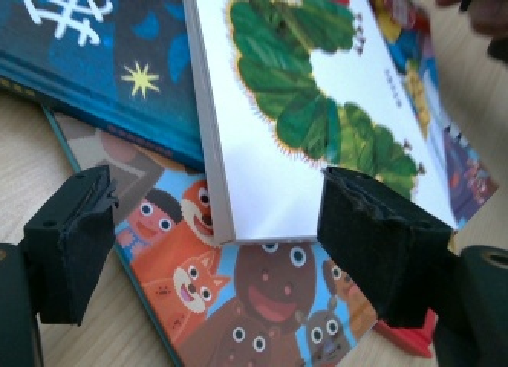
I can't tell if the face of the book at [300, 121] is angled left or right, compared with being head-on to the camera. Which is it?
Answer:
right
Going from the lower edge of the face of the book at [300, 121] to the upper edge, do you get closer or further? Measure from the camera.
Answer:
further
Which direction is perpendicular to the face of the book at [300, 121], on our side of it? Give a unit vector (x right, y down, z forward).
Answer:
(0.55, -0.32, -0.77)
